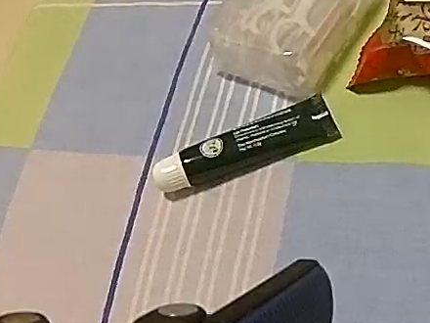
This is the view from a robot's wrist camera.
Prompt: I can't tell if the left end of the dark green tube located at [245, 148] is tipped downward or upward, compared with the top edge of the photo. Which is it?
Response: Down

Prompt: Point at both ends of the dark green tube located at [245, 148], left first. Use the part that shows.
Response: [157, 183] and [333, 113]

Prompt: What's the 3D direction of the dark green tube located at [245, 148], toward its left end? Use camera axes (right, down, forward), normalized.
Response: [-0.93, 0.37, 0.02]

